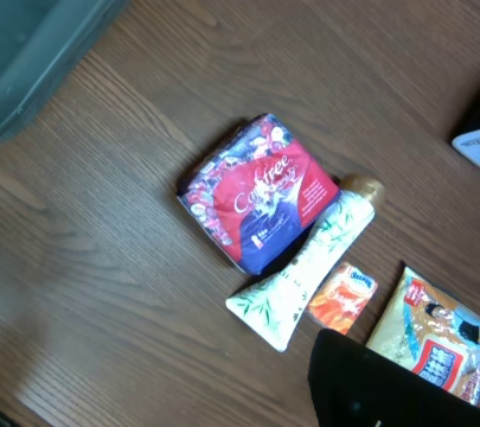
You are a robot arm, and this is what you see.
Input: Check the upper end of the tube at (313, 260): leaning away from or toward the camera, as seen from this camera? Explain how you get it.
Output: Ends: upper (378, 182); lower (254, 330)
Axis, lower to upper (right, down, forward): x=0.61, y=-0.75, z=0.26
Result: away
